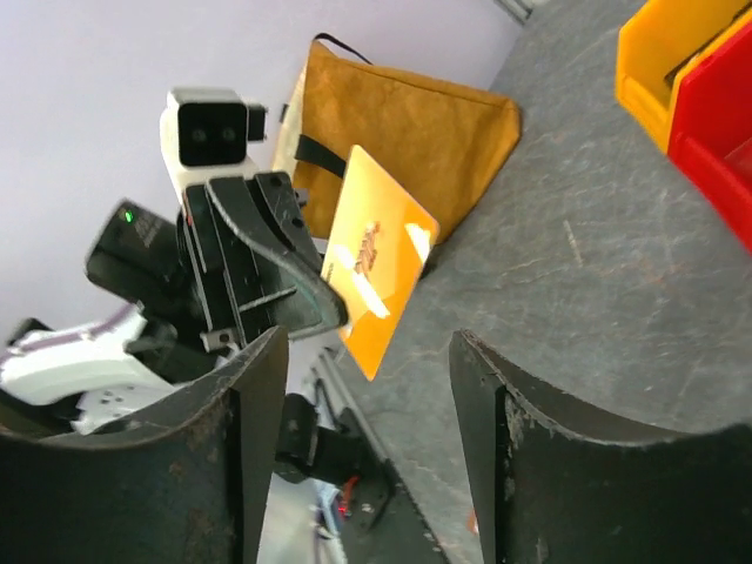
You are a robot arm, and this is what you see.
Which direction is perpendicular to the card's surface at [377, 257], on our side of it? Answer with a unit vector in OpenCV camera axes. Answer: (-0.79, 0.12, -0.60)
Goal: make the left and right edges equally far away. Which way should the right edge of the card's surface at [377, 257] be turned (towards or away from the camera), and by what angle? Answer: turn it away from the camera by 53°
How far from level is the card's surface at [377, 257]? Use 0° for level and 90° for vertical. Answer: 34°
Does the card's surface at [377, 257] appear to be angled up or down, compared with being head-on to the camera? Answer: down
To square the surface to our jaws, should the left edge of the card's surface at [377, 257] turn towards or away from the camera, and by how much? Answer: turn it towards the camera by 53°
